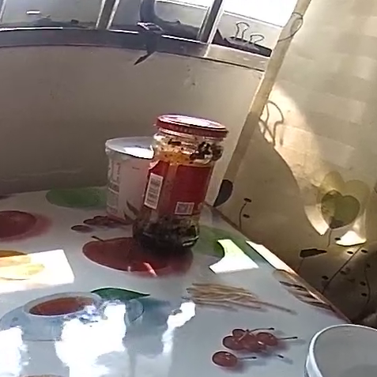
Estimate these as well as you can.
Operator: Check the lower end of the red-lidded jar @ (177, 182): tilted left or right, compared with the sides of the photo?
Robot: Left
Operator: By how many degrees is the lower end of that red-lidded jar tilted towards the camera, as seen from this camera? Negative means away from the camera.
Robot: -15
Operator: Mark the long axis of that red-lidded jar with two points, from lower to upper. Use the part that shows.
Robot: (163, 249) and (192, 116)
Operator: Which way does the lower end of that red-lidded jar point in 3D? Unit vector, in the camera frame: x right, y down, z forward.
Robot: (-0.18, 0.95, 0.26)
